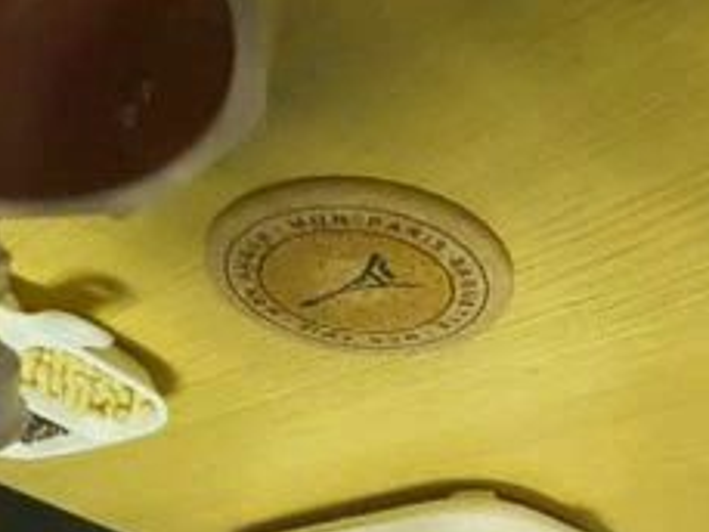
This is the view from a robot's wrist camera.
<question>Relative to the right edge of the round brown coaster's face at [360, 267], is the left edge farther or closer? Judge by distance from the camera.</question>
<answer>farther</answer>
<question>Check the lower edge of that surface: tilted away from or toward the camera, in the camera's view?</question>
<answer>away</answer>
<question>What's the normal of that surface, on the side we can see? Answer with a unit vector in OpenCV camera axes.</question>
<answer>[-0.11, 0.80, -0.59]</answer>
